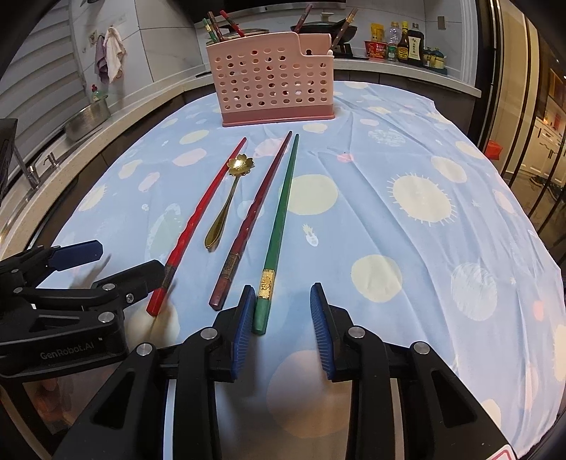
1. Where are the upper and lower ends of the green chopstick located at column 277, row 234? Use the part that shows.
column 297, row 134 and column 257, row 334
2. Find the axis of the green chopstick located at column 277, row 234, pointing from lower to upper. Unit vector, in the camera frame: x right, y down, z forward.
(0.13, -0.74, 0.66)
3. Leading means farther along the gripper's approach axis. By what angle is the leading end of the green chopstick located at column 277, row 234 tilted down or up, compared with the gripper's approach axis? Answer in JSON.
{"direction": "up", "degrees": 36}
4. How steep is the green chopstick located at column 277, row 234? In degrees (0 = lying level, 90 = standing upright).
1 degree
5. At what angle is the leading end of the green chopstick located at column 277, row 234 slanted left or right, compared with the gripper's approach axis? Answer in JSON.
{"direction": "right", "degrees": 9}
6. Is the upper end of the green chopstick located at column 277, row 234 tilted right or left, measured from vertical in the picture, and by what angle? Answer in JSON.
{"direction": "right", "degrees": 11}
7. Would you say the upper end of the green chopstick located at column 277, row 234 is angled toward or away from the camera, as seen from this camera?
away
